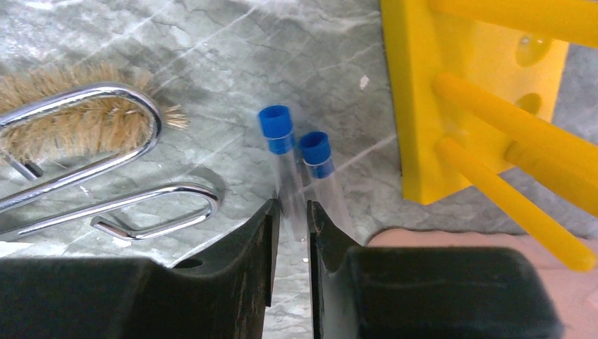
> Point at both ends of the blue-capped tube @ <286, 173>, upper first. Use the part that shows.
<273, 105> and <299, 241>
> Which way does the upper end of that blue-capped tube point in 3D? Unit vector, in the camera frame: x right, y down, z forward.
x=-0.12, y=-0.77, z=-0.62
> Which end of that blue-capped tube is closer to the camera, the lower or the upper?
upper
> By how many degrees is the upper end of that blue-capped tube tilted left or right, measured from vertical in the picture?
11 deg left
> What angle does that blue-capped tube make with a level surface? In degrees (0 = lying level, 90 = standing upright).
3 deg
